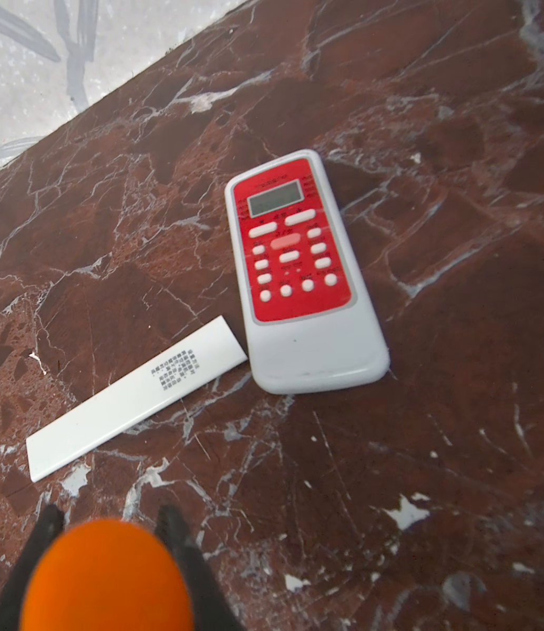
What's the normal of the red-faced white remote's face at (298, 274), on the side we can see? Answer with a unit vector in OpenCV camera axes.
(-0.16, -0.43, -0.89)

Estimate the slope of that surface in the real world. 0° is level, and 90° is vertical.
0°.

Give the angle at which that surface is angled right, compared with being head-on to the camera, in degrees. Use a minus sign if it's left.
-8

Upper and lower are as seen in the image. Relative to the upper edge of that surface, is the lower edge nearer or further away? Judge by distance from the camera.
Nearer.

